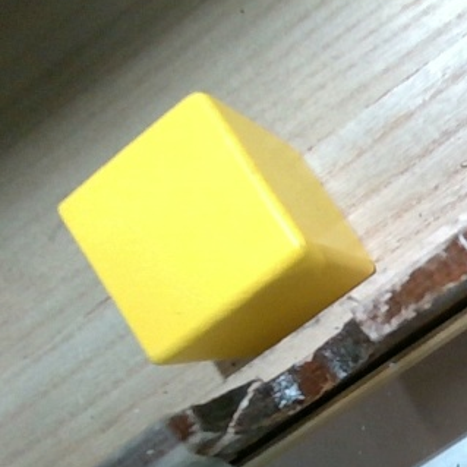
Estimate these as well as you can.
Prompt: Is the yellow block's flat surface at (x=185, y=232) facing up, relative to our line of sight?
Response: Yes

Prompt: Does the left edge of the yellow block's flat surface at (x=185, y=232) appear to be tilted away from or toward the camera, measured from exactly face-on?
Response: Away from the camera

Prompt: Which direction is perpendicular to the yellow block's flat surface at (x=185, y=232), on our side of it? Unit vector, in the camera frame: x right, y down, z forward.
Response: x=-0.53, y=-0.15, z=-0.84

